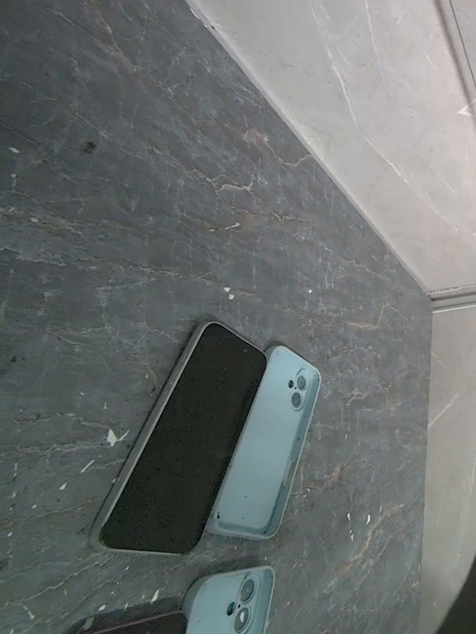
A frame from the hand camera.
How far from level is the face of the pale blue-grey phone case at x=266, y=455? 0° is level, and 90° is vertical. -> 1°
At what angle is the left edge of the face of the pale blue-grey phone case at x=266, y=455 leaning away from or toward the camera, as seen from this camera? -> Toward the camera by 52°
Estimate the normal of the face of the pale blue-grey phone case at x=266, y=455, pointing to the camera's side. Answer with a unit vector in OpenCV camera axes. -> [0.75, -0.10, -0.66]
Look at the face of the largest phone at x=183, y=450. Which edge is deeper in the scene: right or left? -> The right edge
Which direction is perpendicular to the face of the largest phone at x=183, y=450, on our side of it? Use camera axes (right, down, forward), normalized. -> [0.72, -0.10, -0.68]
